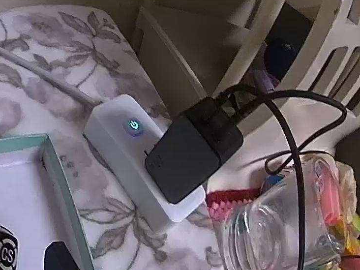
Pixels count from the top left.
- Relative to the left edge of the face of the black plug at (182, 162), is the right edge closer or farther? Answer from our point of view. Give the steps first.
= Normal (right, down, forward): [-0.57, 0.39, -0.72]
Result: Closer.
